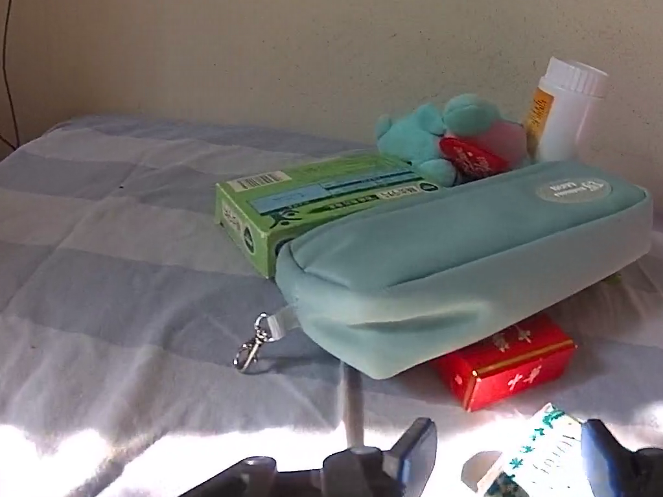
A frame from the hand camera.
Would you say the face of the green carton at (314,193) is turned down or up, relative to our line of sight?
Up.

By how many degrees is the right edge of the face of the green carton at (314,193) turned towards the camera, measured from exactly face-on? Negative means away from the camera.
-1

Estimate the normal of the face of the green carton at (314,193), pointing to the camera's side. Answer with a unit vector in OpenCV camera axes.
x=0.01, y=-0.86, z=-0.52

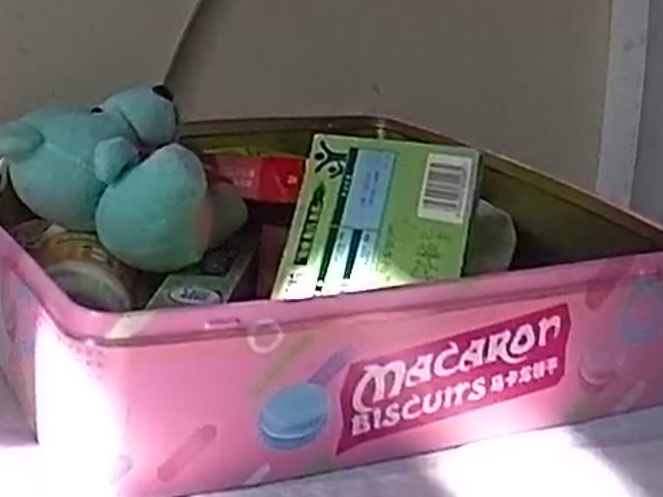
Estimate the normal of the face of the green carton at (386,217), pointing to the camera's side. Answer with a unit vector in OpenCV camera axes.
x=-0.14, y=-0.60, z=-0.79

